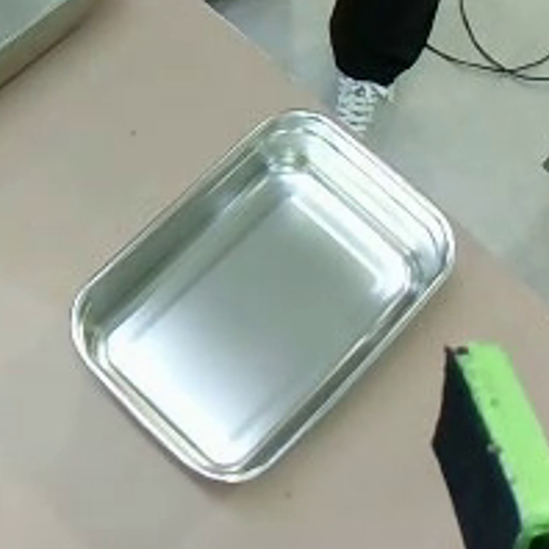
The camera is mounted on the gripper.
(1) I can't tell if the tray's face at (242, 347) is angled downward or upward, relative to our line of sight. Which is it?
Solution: up
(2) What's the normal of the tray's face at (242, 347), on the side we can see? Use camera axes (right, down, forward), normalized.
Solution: [0.14, -0.30, -0.94]
